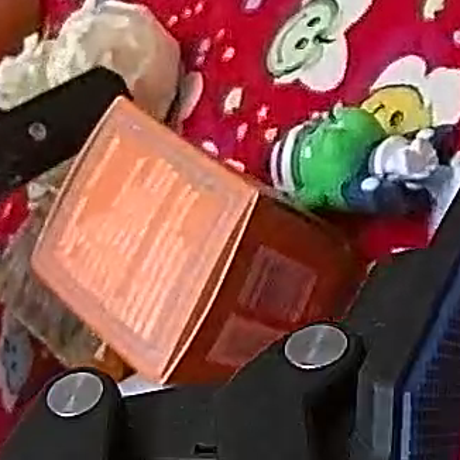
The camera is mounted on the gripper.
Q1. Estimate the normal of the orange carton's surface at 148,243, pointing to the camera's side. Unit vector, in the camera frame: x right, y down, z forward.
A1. x=-0.55, y=-0.25, z=-0.80

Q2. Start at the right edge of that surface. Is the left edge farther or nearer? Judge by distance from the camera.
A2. Farther

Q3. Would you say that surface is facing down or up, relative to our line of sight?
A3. Up

